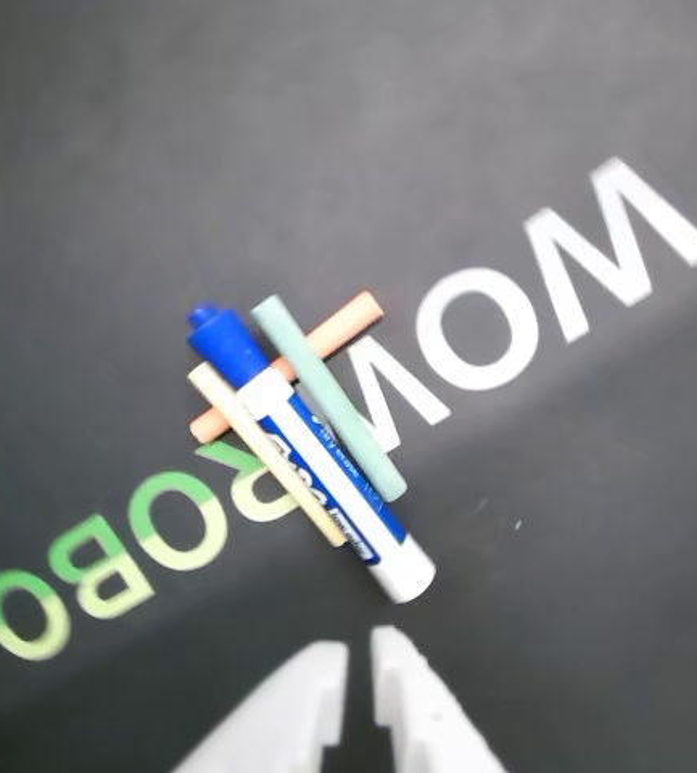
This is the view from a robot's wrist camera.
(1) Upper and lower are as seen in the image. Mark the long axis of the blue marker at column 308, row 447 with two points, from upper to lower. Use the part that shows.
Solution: column 198, row 306 and column 421, row 592
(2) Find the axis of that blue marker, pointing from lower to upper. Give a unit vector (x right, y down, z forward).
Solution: x=-0.59, y=-0.79, z=-0.16
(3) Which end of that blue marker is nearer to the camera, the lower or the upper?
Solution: Upper
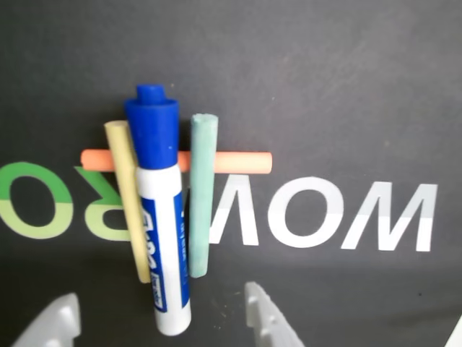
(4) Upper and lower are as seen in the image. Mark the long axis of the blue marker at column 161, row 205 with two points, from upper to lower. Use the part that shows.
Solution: column 148, row 84 and column 176, row 334
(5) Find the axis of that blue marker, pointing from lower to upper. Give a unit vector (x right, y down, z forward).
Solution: x=0.02, y=-0.91, z=-0.42
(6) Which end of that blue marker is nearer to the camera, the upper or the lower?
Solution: Upper
